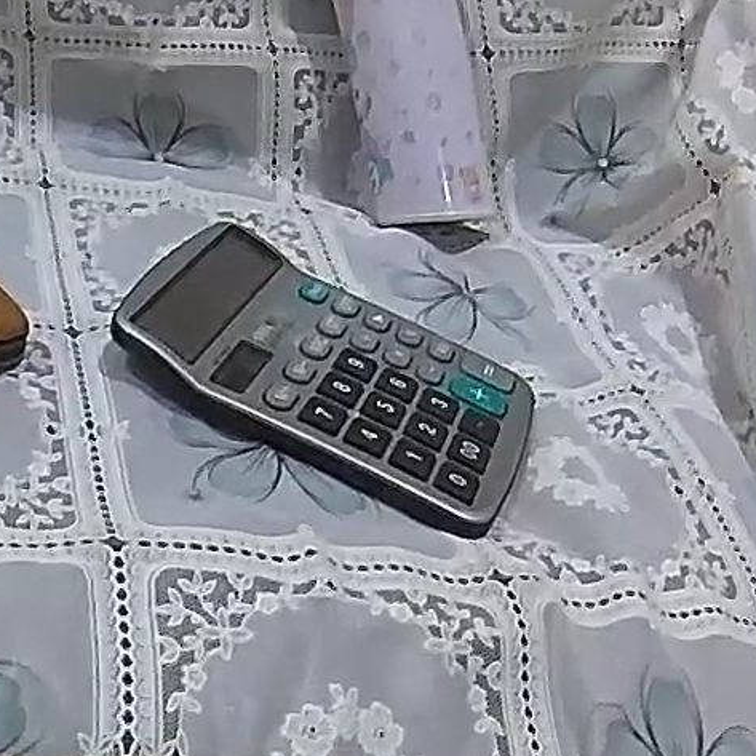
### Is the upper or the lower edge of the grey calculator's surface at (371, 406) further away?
Upper.

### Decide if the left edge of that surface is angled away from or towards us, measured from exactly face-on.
Towards.

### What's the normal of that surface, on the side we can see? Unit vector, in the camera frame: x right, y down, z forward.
x=0.33, y=-0.81, z=-0.49

